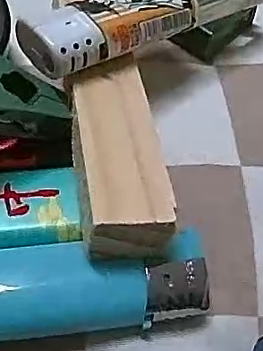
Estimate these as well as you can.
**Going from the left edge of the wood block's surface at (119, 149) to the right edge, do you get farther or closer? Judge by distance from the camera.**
farther

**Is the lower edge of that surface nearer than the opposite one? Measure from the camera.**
yes

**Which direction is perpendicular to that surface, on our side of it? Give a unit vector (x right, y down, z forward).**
x=0.14, y=-0.63, z=-0.77

